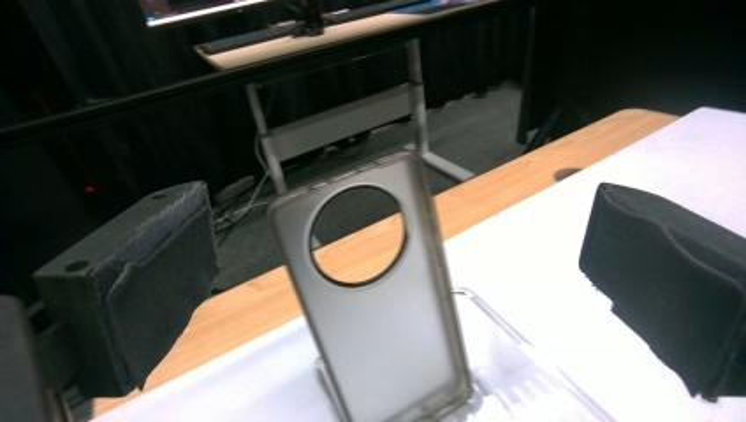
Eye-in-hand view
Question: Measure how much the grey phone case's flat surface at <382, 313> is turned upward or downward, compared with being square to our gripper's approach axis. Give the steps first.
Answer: Normal (right, down, forward): x=0.43, y=0.23, z=-0.87
Fingers: x=0.00, y=-0.32, z=0.95
Result: Upward by 4 degrees.

